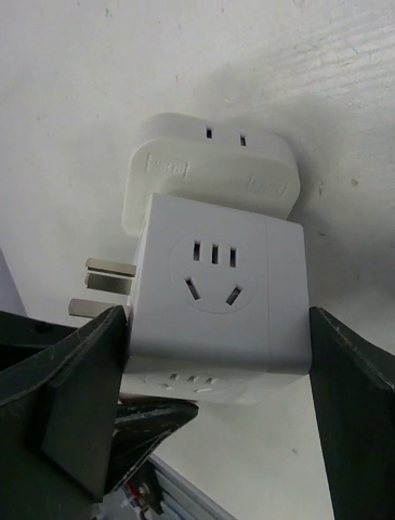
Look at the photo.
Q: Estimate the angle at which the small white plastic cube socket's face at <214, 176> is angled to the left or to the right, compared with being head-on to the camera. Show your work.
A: Normal (right, down, forward): (0.00, 0.64, -0.77)
Result: 2° right
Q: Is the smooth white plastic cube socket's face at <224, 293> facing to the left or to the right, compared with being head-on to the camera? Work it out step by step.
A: Normal (right, down, forward): (0.22, -0.48, -0.85)
Result: Right
